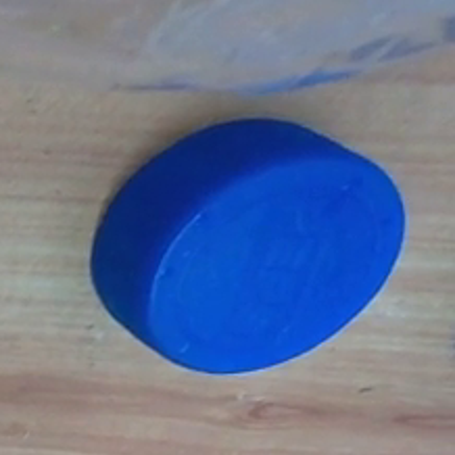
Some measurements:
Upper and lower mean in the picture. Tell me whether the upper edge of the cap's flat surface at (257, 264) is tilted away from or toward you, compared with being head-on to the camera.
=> toward
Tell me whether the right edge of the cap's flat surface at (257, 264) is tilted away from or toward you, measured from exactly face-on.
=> away
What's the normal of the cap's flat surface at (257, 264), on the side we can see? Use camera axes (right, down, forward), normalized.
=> [0.46, 0.35, -0.81]
